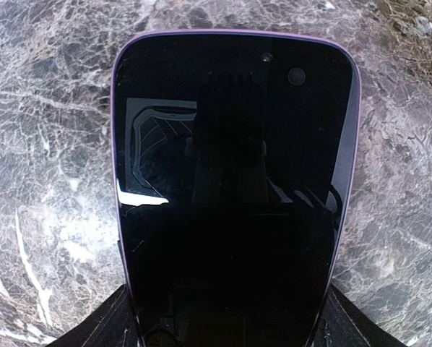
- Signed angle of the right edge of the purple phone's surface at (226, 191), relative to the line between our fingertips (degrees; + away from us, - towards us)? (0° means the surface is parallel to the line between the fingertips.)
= 1
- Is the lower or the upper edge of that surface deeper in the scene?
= the lower edge
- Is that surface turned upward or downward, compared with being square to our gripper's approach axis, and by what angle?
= 16 degrees upward
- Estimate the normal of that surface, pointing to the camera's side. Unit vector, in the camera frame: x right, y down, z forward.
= (-0.02, 0.17, -0.99)
